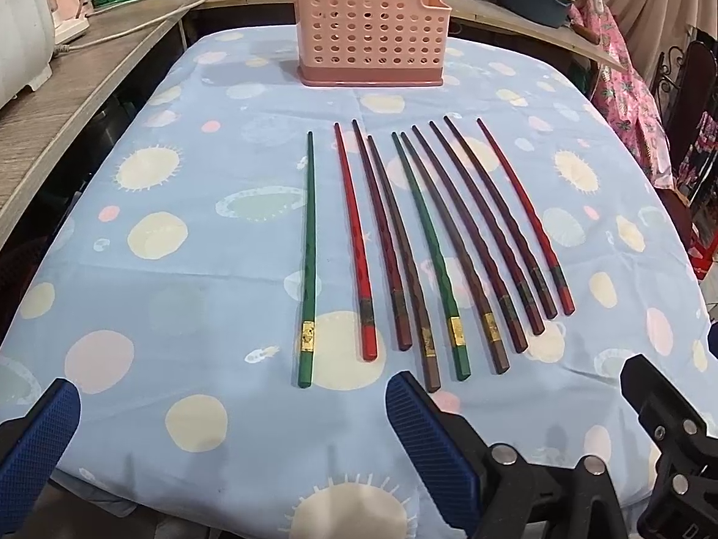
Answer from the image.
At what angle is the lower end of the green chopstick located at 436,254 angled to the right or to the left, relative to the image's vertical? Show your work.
Ends: lower 464,379; upper 392,132
Result: To the right by 16°.
